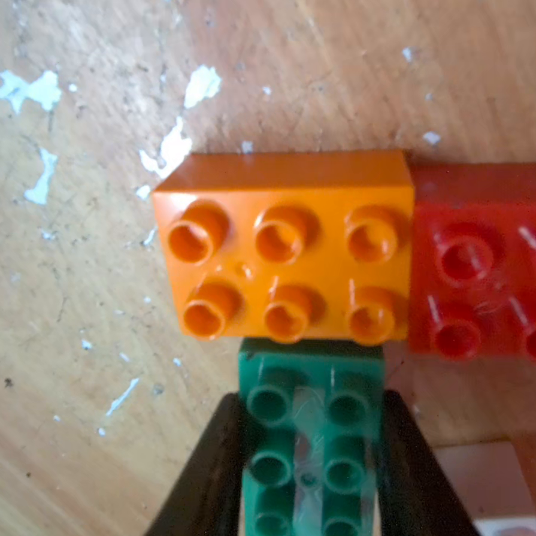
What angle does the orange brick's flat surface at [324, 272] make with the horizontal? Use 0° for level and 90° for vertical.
5°.

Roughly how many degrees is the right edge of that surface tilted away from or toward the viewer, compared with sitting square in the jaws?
Toward the viewer by 5°.

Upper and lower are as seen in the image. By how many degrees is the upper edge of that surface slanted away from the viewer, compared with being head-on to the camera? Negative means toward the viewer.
-29

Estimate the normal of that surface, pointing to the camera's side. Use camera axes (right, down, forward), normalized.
x=-0.20, y=0.47, z=-0.86

